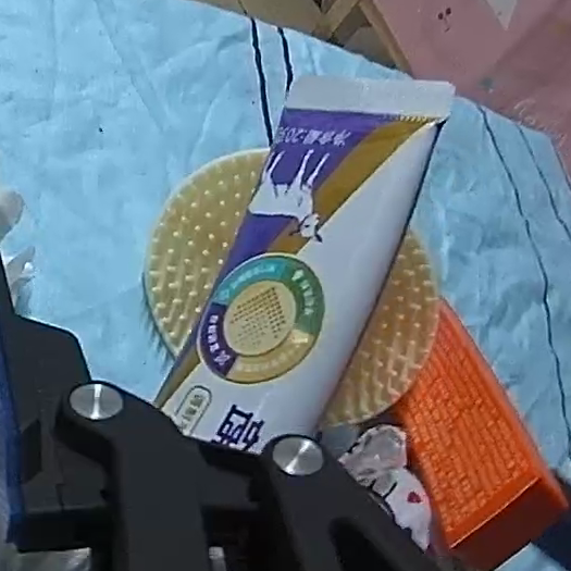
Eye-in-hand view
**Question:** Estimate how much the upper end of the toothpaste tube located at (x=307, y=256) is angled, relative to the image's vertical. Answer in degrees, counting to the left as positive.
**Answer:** -23

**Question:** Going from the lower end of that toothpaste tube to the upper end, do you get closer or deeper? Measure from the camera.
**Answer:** deeper

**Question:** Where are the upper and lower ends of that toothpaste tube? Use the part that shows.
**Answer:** (x=378, y=53) and (x=211, y=448)

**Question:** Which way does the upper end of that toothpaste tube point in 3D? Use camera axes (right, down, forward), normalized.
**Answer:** (0.40, -0.88, 0.24)

